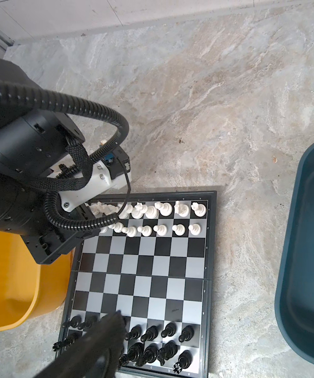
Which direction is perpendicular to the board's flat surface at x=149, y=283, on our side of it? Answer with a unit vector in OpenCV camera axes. (-0.50, -0.30, -0.81)
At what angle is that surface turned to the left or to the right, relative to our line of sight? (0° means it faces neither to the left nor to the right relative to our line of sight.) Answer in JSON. {"direction": "left", "degrees": 32}
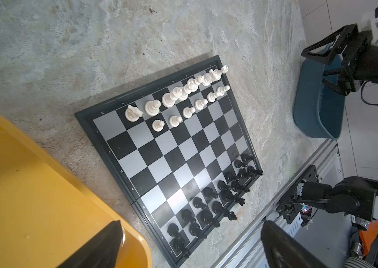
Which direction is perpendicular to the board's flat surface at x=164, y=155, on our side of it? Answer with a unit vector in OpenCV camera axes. (0.47, -0.07, -0.88)
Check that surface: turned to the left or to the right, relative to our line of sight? Right
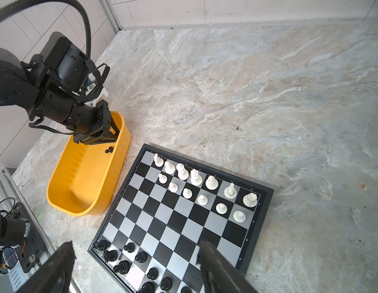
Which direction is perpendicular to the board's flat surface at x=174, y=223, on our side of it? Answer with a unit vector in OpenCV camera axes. (-0.15, -0.47, -0.87)
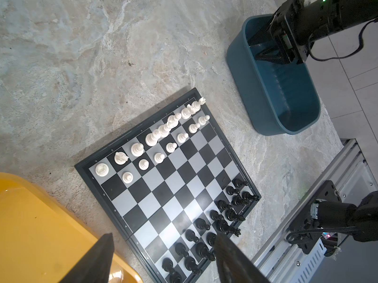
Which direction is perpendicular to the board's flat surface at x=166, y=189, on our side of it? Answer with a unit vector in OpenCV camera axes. (0.47, -0.20, -0.86)
